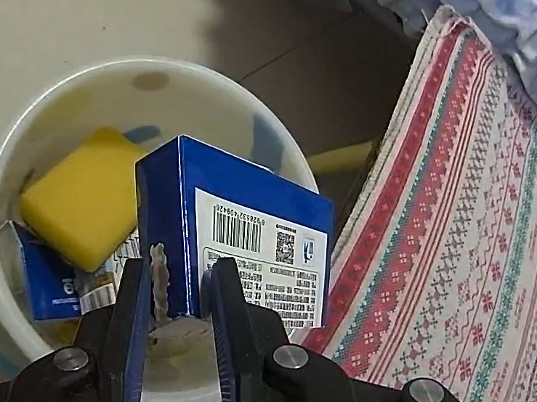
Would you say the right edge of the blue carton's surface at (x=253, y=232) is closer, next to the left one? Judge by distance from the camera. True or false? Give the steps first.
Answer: Normal (right, down, forward): [0.78, -0.17, -0.60]
Result: false
